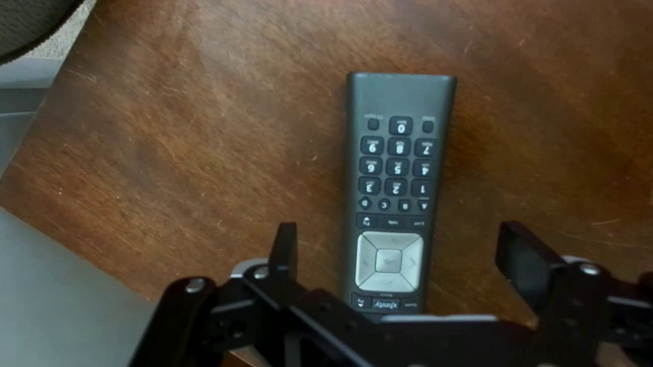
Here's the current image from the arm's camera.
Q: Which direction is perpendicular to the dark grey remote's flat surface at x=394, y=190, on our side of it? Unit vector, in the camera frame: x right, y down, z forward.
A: x=-0.07, y=0.25, z=-0.97
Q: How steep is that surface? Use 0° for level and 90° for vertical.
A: 2°
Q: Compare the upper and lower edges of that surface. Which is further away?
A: the lower edge
